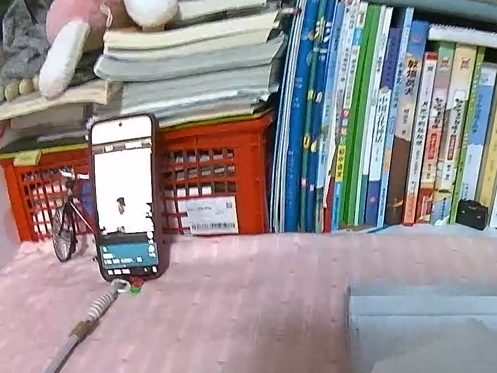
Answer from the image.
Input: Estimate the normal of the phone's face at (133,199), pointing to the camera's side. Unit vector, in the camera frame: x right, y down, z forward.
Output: x=-0.14, y=0.14, z=-0.98
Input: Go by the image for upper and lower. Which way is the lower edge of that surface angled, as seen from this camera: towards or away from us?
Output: Away
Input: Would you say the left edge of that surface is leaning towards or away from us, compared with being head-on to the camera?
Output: Away
